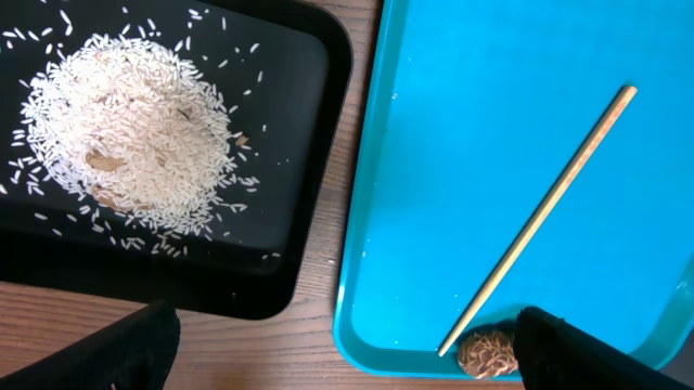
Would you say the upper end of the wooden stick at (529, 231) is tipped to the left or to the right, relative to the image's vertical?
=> right
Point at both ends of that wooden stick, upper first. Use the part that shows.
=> (632, 86) and (439, 355)
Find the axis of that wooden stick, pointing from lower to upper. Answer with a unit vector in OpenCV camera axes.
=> [0.45, -0.85, -0.27]
